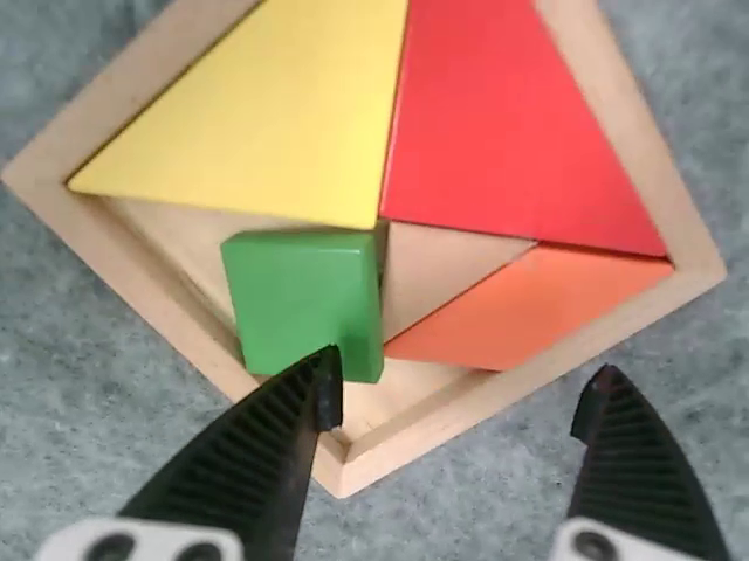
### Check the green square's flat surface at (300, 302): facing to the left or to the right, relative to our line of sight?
left

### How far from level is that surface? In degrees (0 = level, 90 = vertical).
12 degrees

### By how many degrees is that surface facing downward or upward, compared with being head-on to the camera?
down by 27 degrees

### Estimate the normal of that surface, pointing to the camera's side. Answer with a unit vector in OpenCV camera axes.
[-0.22, 0.39, -0.90]

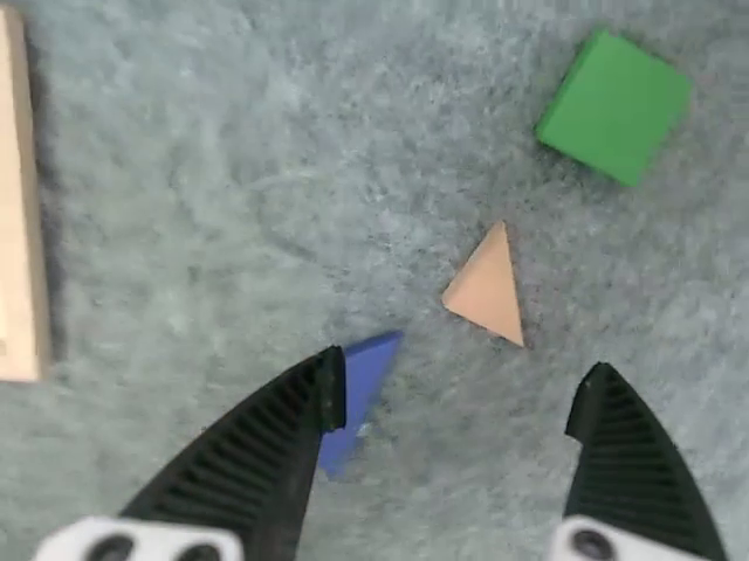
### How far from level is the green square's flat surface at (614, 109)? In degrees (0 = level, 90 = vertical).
1 degree

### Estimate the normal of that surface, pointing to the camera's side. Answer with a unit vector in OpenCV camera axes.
[0.03, 0.33, -0.94]

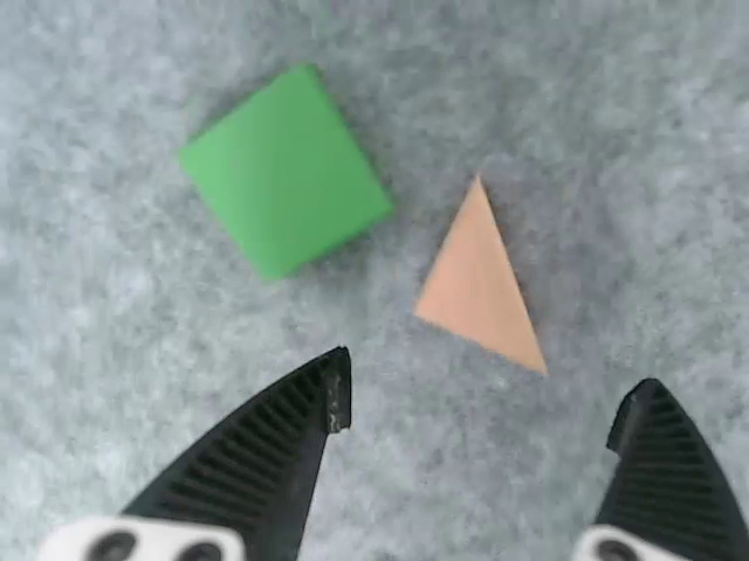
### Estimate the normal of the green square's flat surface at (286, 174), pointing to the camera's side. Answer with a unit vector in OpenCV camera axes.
[-0.08, 0.36, -0.93]

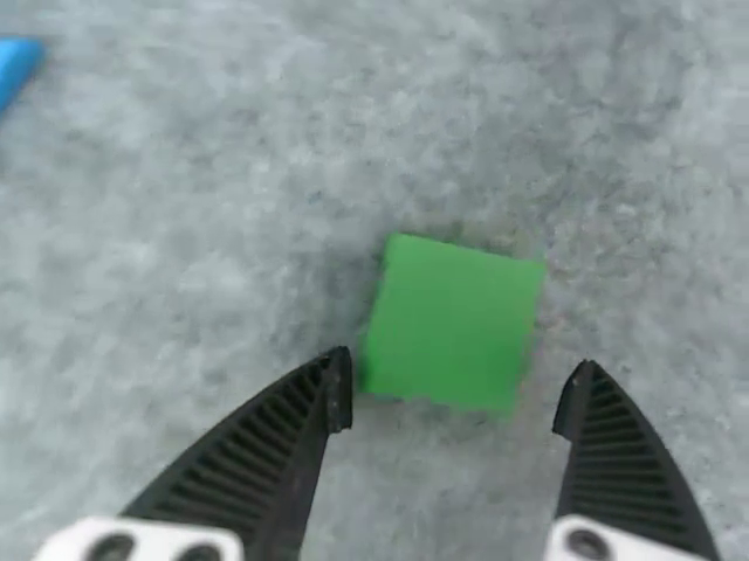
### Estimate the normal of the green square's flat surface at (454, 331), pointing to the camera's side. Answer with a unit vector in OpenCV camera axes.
[0.12, 0.15, -0.98]

